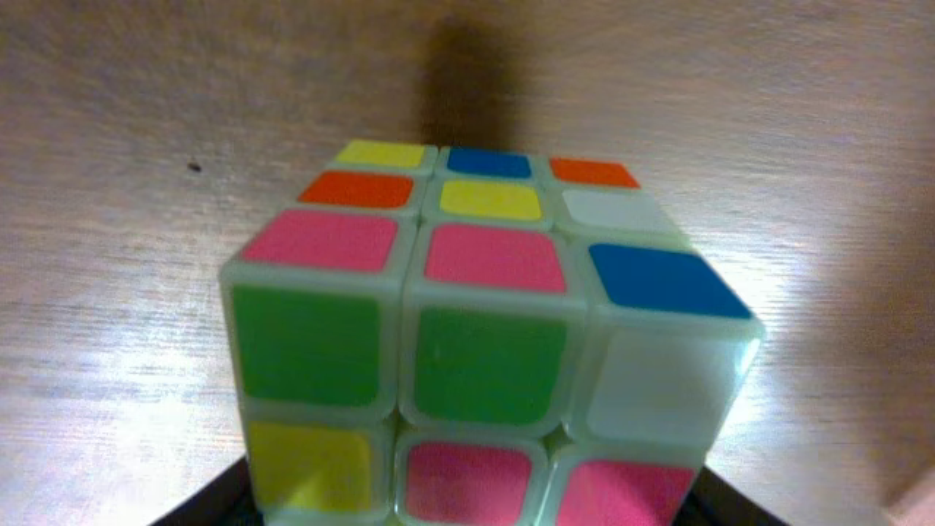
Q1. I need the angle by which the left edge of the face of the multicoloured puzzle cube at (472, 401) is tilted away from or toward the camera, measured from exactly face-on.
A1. 3 degrees away

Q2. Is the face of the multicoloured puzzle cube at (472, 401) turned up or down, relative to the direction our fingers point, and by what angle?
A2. 1 degree down

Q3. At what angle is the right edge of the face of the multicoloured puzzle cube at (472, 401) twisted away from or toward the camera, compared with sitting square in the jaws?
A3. 2 degrees toward

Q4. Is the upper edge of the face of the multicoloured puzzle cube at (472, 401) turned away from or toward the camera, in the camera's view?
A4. Toward

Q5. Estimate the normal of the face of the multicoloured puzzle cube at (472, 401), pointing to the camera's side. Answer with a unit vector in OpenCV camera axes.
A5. [-0.04, 0.45, -0.89]

